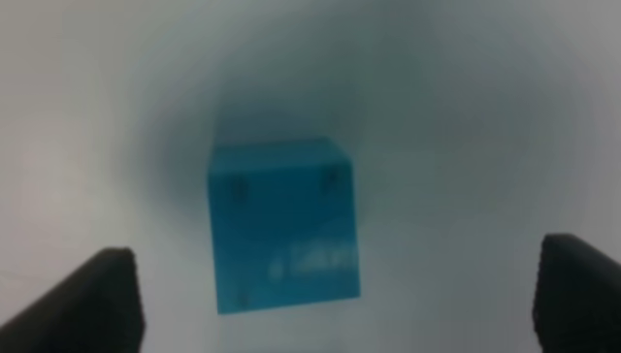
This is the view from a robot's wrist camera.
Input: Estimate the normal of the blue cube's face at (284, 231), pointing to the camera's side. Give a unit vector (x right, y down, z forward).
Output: [0.15, 0.21, -0.97]
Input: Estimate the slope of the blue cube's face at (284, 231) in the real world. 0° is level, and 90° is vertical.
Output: 2°
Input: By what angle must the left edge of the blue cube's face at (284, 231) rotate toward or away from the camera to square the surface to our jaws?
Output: Turn it away from the camera by 7°
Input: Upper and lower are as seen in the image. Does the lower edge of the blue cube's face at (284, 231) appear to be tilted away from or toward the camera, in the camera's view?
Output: Away
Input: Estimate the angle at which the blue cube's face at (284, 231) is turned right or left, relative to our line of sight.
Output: Right by 7°
